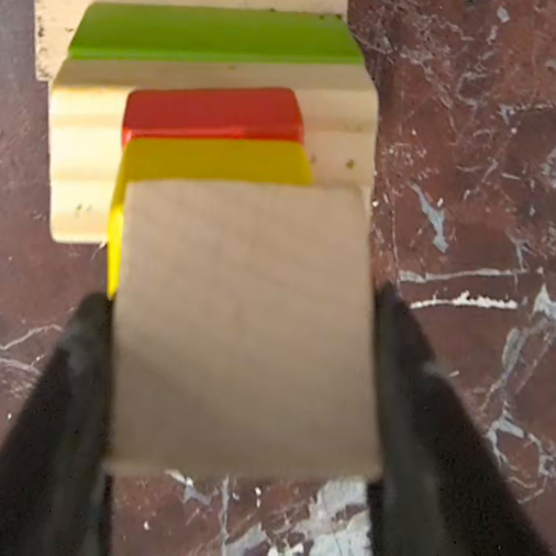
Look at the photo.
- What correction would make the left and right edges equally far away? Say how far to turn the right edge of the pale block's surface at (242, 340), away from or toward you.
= Turn it 1 degree toward me.
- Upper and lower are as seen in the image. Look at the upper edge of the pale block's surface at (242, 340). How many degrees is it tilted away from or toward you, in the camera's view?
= 1 degree away from me.
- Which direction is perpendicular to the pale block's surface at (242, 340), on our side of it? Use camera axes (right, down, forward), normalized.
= (0.06, -0.08, -0.99)
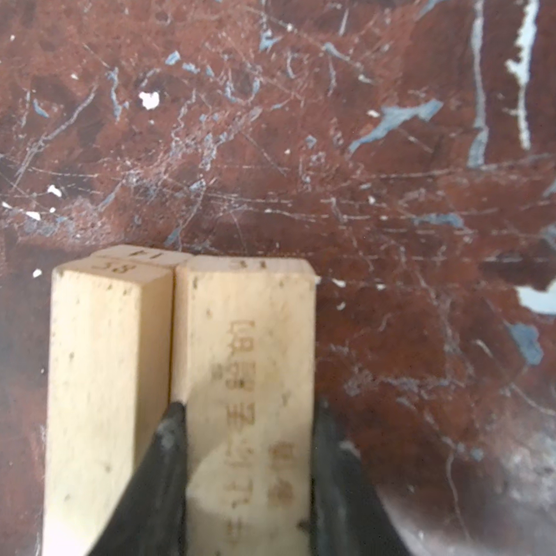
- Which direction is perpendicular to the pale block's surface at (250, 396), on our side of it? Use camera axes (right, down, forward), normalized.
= (0.06, 0.22, -0.97)
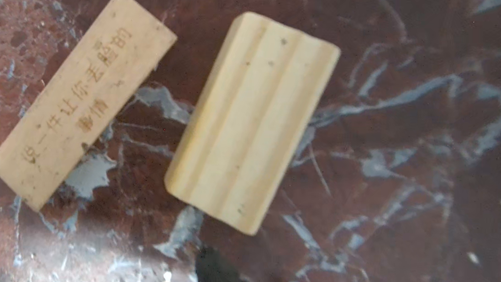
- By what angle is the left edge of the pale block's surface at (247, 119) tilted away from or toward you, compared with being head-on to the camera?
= 16 degrees toward me.
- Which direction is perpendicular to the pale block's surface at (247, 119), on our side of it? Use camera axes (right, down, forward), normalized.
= (0.28, 0.16, -0.95)
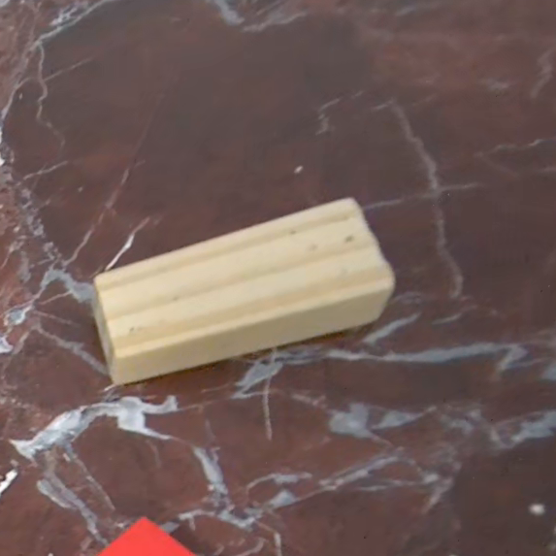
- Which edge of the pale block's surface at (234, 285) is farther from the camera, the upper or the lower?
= The upper edge.
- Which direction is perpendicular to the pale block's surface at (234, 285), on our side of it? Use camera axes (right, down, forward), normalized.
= (0.14, -0.62, -0.77)
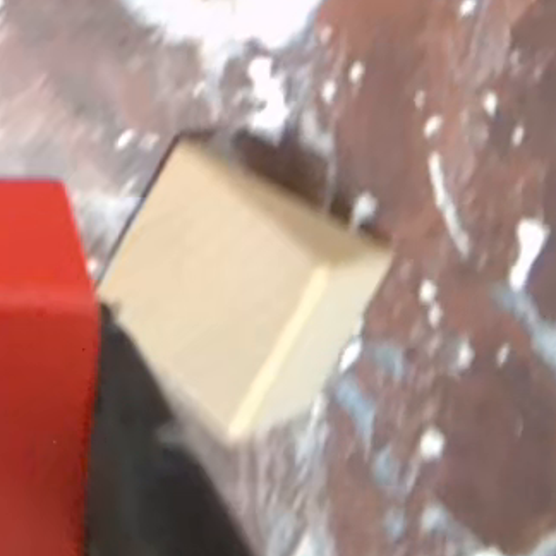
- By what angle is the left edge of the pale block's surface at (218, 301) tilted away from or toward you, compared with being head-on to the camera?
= 28 degrees away from me.
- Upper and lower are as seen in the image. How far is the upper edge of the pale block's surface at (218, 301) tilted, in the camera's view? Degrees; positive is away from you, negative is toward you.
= -8
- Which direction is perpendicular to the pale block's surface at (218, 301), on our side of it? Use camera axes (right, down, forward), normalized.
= (-0.43, 0.11, -0.90)
